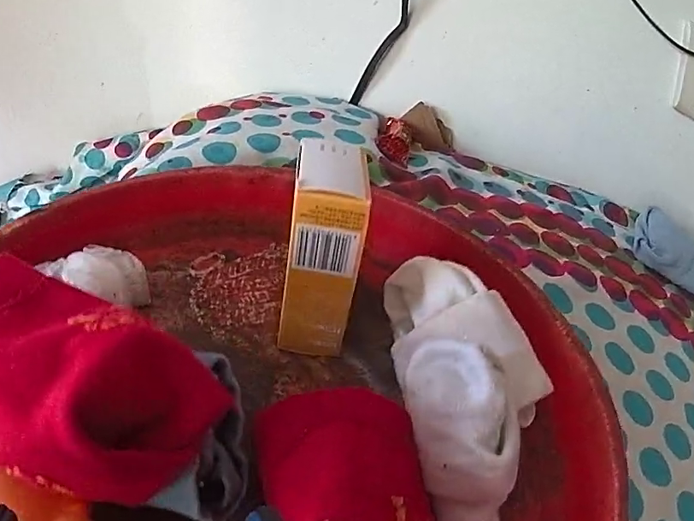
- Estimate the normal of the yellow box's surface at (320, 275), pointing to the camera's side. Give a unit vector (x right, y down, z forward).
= (-0.01, 0.59, -0.81)
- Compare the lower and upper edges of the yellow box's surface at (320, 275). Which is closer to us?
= upper
